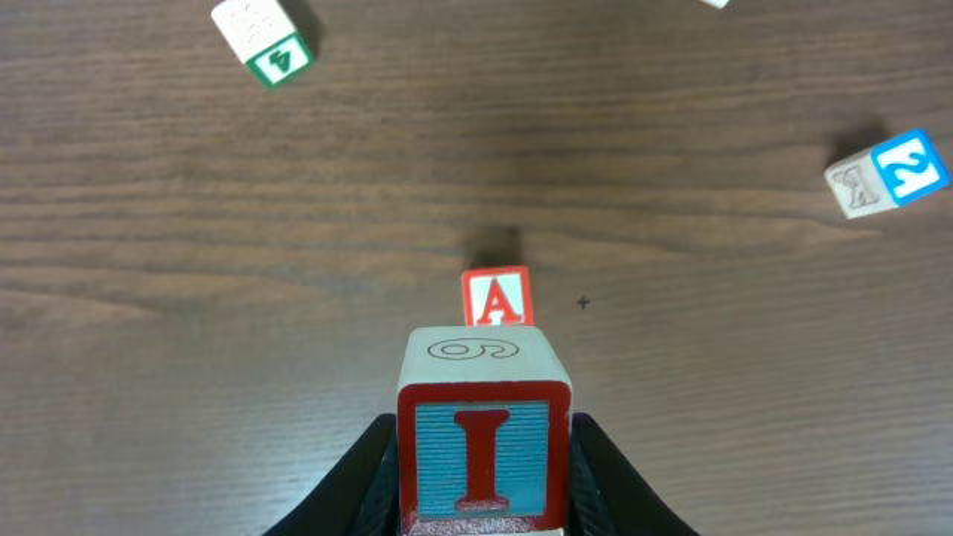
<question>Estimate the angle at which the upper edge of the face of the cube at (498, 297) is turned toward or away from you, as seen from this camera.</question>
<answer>2 degrees away from me</answer>
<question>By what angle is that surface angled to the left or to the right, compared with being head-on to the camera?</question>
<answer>2 degrees to the right</answer>
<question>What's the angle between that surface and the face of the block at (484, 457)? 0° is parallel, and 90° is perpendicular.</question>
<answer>14 degrees</answer>
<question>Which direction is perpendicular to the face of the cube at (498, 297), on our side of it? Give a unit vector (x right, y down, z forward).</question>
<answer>(-0.01, -0.09, -1.00)</answer>
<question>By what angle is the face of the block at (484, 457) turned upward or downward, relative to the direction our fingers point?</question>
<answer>18 degrees upward</answer>
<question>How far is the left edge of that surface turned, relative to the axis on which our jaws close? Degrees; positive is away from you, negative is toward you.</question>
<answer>-4</answer>
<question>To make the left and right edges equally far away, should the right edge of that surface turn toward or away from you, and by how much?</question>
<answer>turn it 6 degrees toward me</answer>
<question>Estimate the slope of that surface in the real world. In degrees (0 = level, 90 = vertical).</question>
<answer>14 degrees</answer>
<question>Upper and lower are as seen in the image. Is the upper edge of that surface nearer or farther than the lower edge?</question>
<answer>nearer</answer>
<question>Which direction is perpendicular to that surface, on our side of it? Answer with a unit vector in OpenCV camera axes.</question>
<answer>(0.07, 0.14, -0.99)</answer>
